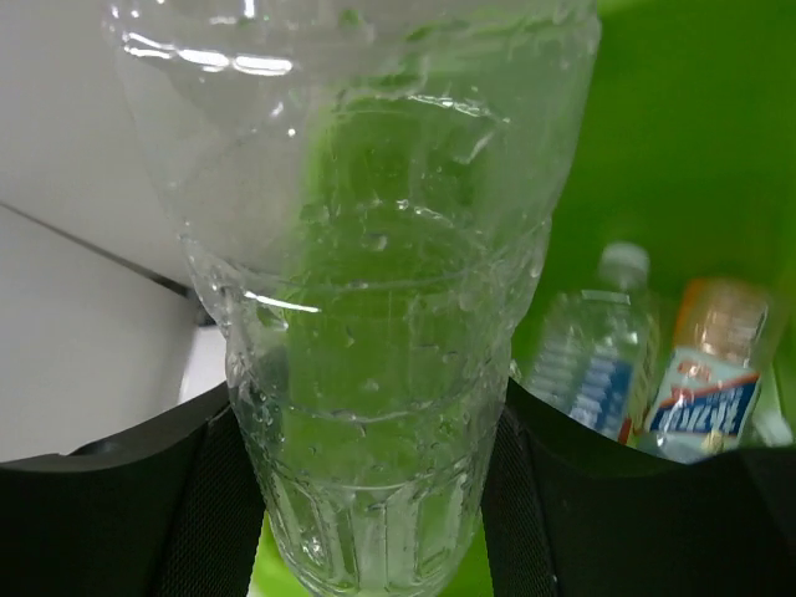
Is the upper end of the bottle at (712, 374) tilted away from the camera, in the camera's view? Yes
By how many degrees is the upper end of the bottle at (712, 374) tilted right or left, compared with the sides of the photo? 17 degrees right
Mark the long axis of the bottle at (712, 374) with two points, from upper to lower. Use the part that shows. (741, 281) and (684, 465)
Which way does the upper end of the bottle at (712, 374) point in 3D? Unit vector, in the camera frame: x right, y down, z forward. x=0.45, y=-0.85, z=0.28
